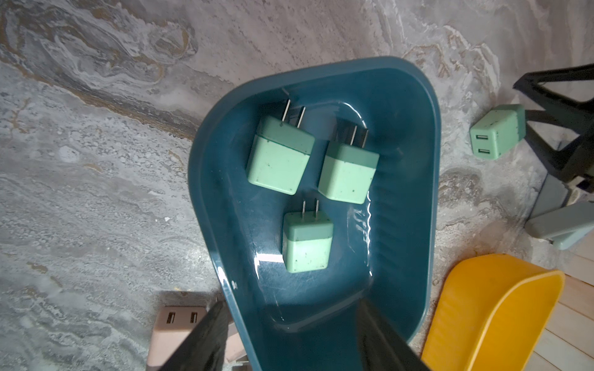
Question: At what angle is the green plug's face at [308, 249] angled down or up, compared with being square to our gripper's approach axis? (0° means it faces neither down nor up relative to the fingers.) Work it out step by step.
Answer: Normal (right, down, forward): [0.31, 0.27, -0.91]
Fingers: [-0.02, -0.44, 0.90]
Result: up by 9 degrees

